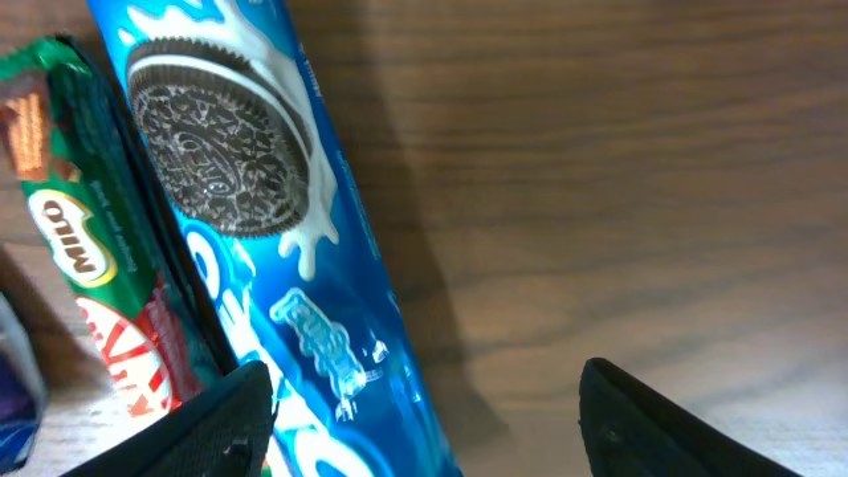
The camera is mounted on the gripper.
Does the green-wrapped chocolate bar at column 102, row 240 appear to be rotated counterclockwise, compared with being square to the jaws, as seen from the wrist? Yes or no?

yes

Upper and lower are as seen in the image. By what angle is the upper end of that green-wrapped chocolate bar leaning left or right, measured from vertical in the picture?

left by 21 deg

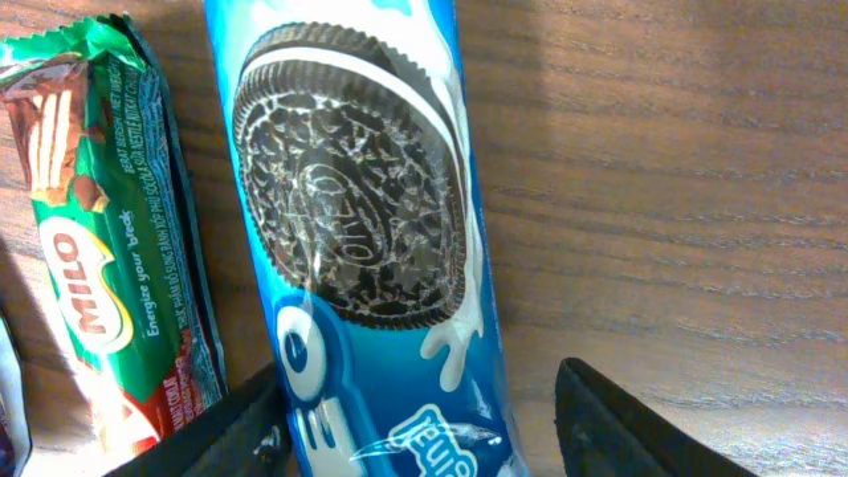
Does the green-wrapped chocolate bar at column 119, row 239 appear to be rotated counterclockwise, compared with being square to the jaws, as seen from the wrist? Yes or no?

yes

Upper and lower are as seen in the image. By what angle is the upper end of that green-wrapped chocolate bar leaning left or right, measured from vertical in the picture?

left by 15 deg

